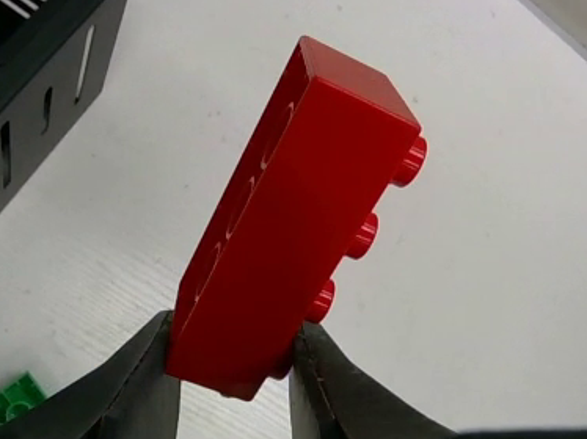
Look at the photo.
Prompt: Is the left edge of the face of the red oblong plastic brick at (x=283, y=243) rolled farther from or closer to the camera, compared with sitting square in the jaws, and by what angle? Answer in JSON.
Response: {"direction": "none", "degrees": 0}

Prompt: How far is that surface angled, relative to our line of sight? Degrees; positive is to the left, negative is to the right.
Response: -2

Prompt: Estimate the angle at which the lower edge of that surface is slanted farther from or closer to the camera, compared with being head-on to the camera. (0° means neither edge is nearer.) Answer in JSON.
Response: {"direction": "farther", "degrees": 28}

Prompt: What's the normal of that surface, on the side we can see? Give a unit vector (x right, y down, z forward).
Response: (0.05, 0.44, -0.90)

